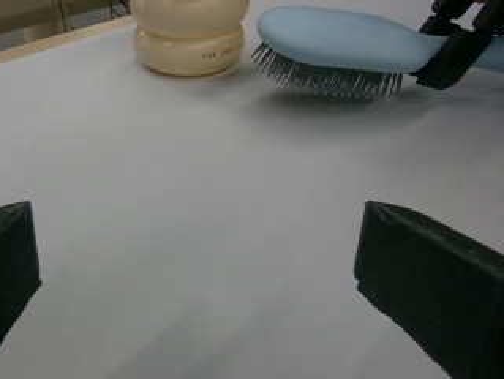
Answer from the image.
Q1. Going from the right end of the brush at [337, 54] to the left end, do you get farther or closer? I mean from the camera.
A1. closer

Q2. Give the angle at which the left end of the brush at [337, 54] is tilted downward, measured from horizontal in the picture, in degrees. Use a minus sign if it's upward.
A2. -10

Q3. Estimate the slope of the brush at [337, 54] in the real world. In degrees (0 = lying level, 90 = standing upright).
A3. 9°

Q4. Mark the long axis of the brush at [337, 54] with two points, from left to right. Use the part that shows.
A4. [255, 40] and [433, 70]

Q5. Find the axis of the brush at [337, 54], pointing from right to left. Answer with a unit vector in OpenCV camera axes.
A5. x=-0.95, y=-0.14, z=-0.28

